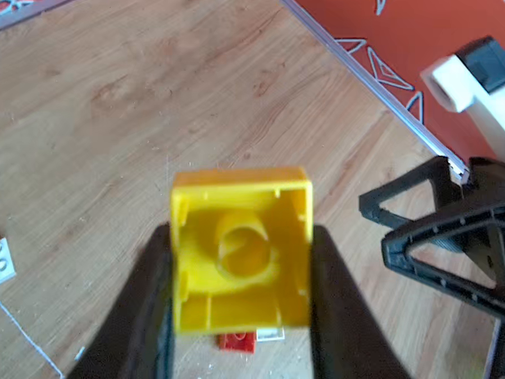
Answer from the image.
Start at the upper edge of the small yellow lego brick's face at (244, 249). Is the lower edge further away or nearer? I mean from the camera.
Further away

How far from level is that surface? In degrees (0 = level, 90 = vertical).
47 degrees

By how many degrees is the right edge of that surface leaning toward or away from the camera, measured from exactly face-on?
Toward by 2 degrees

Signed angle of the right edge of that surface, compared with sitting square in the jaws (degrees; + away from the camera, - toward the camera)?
-2

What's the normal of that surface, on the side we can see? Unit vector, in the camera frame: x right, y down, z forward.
(0.00, 0.42, -0.91)

